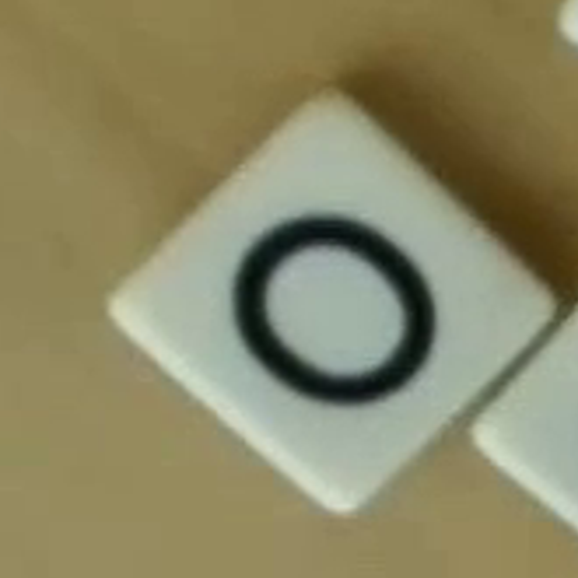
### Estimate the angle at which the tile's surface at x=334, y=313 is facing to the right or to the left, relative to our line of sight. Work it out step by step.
Normal (right, down, forward): x=-0.13, y=0.18, z=-0.97
Result: to the left by 7 degrees

